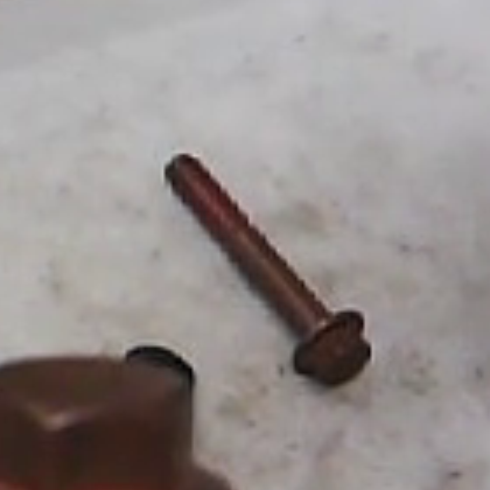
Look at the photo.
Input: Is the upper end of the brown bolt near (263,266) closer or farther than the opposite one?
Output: farther
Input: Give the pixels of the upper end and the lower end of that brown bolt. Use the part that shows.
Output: (171,160) and (357,374)
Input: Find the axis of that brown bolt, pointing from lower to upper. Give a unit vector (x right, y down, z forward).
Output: (-0.56, -0.66, 0.50)
